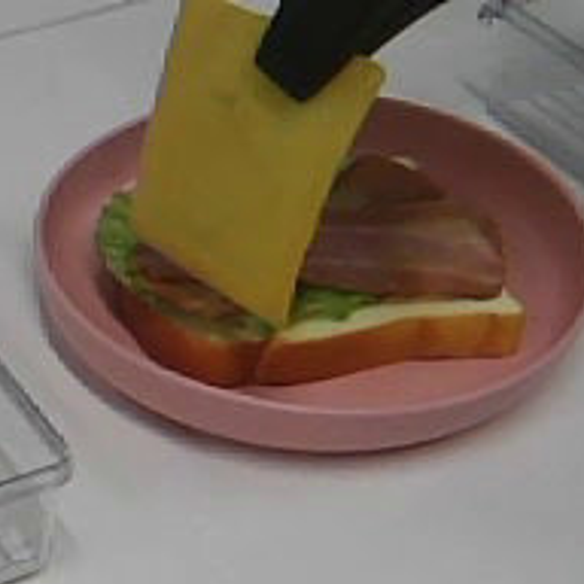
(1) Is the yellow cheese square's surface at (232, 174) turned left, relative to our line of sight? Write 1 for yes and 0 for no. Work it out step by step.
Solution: Normal (right, down, forward): [-0.58, 0.37, -0.73]
Result: 1
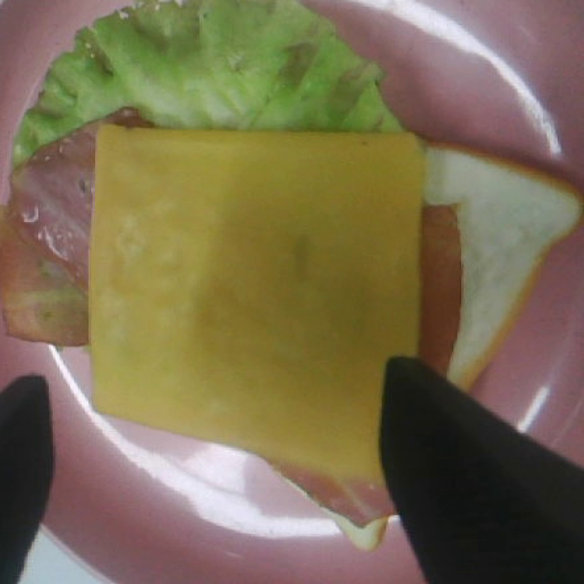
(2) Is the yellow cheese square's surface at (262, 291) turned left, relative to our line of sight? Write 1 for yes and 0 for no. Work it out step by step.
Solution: Normal (right, down, forward): [-0.25, 0.14, -0.96]
Result: 1
